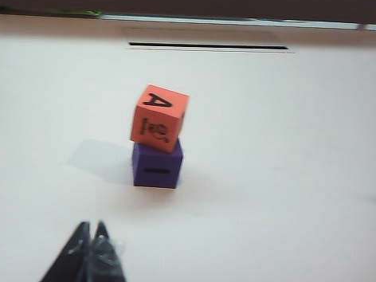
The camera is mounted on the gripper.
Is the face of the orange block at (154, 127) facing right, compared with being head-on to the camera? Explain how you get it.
Normal (right, down, forward): [-0.23, 0.57, -0.79]
Result: no
